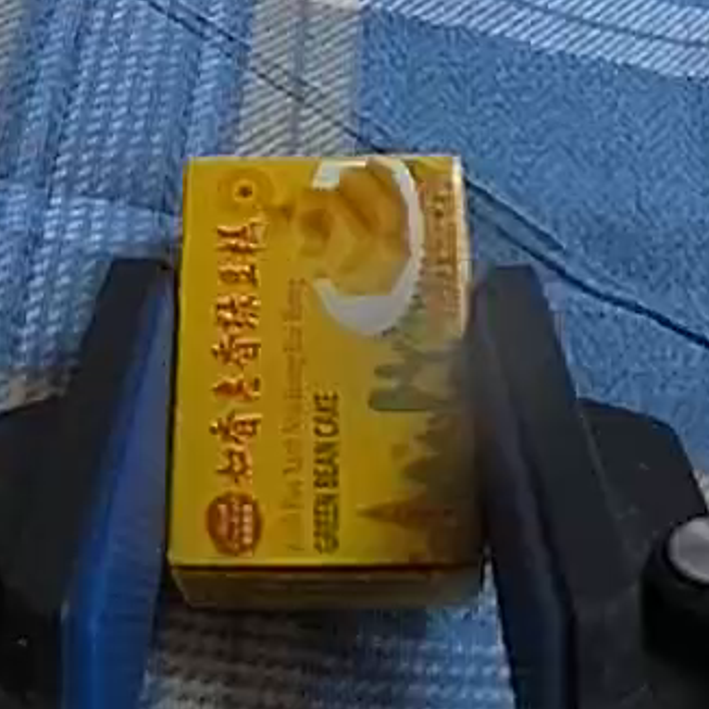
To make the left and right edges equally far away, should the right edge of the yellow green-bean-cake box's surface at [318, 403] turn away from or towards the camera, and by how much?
0°
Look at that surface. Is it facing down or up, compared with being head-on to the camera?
Up
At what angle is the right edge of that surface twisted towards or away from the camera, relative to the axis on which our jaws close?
0°
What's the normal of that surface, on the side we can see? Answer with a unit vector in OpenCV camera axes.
x=0.02, y=-0.29, z=-0.96
